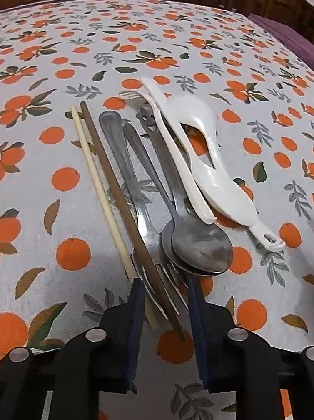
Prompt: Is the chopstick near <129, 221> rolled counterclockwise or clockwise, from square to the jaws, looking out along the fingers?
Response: counterclockwise

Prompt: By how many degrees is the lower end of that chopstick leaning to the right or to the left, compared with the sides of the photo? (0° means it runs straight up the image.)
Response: to the right by 23 degrees

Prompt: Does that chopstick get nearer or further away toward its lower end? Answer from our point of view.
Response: nearer

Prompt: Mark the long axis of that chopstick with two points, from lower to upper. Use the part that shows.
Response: <182, 339> and <81, 102>

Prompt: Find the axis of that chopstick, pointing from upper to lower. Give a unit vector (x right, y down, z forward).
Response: [0.40, 0.82, -0.41]

